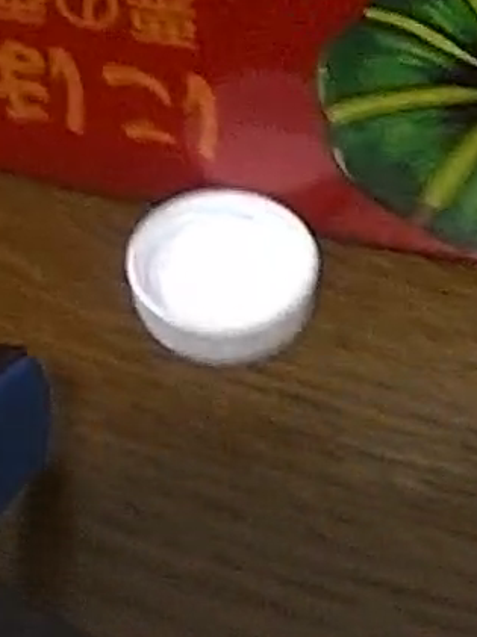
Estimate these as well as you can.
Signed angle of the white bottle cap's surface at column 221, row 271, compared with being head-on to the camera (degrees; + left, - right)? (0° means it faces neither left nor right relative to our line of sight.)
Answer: 4
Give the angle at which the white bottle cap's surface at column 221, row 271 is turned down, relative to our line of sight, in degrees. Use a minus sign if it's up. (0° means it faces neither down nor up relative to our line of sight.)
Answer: -38
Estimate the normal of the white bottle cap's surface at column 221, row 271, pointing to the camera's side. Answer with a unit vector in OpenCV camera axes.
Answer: (-0.05, -0.58, -0.81)
